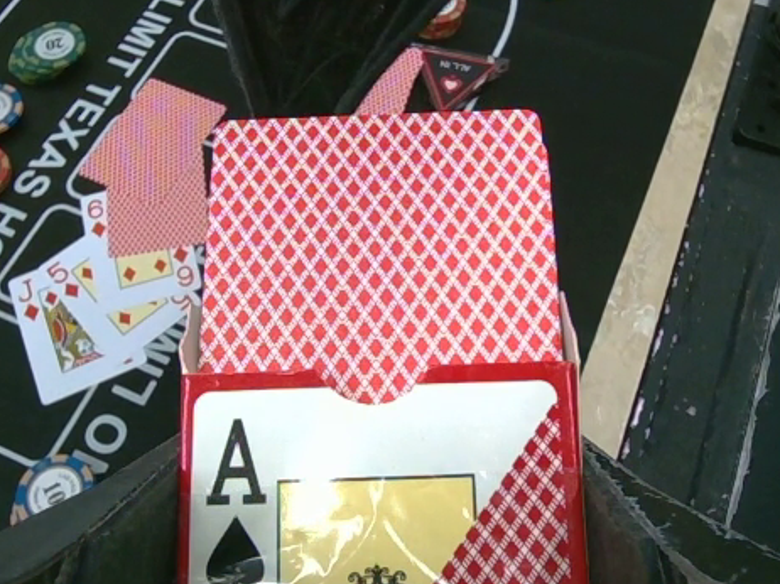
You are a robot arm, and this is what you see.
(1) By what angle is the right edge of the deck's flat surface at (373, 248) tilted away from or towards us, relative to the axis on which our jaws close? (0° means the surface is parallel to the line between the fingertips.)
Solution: towards us by 1°
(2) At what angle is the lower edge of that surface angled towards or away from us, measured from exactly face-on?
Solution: towards us by 26°
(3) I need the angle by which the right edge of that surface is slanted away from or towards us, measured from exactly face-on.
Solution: towards us by 5°
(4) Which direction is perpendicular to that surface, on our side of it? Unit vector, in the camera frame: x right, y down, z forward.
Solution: (-0.05, -0.39, -0.92)
